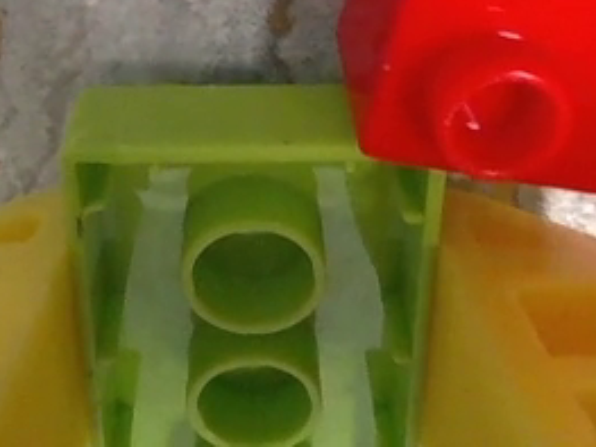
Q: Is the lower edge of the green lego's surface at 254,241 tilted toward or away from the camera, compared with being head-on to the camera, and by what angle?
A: away by 43 degrees
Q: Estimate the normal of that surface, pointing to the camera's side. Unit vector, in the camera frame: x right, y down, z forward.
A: x=0.04, y=0.67, z=-0.74
